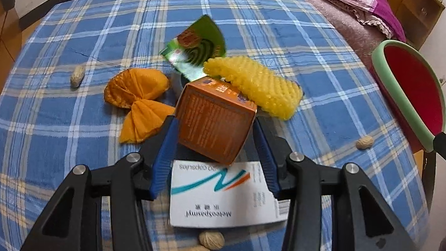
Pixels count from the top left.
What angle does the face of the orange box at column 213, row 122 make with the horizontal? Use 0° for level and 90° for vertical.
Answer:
48°.
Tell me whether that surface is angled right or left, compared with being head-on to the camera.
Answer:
Left.
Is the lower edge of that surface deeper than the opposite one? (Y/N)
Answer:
Y
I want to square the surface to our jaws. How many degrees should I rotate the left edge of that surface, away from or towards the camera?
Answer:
Turn it towards the camera by 11°.
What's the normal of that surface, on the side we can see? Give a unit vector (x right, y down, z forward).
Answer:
[-0.15, 0.33, -0.93]
